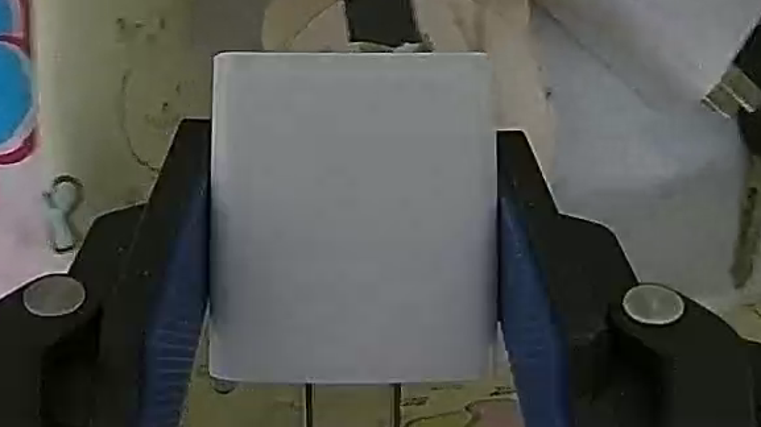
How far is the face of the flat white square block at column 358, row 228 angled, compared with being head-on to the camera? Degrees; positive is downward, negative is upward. 4
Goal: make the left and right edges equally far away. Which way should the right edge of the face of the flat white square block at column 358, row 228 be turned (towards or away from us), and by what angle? turn it towards us by 3°
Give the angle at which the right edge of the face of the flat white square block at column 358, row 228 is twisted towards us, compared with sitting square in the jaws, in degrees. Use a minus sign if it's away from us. -1
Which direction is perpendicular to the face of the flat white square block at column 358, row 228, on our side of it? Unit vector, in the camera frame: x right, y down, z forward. x=0.08, y=0.05, z=-1.00
